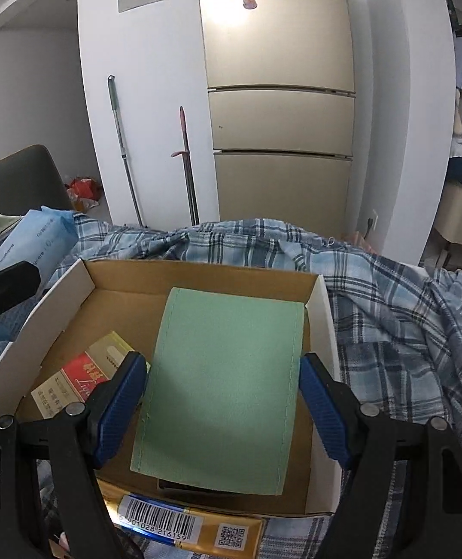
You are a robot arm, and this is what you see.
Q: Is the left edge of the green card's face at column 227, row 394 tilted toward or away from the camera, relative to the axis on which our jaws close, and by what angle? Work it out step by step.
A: Normal (right, down, forward): [0.02, -0.52, -0.85]
Line between the fingertips: [1.00, 0.00, 0.05]
Result: 1 deg away.
